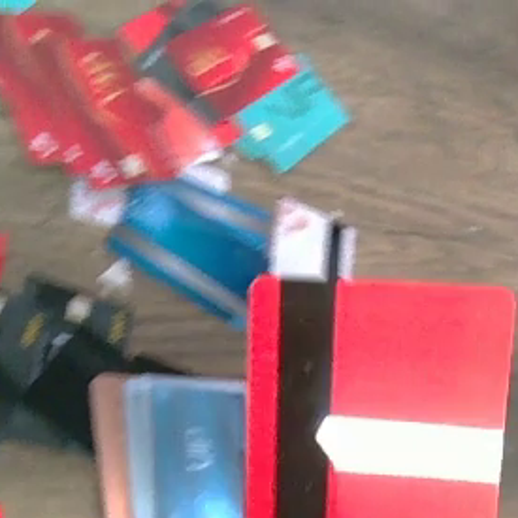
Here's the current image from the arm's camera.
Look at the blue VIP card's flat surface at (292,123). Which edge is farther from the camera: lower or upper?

upper

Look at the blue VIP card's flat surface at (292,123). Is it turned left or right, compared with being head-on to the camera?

right

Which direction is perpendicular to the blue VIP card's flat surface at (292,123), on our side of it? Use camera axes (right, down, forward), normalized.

(0.46, -0.42, -0.78)

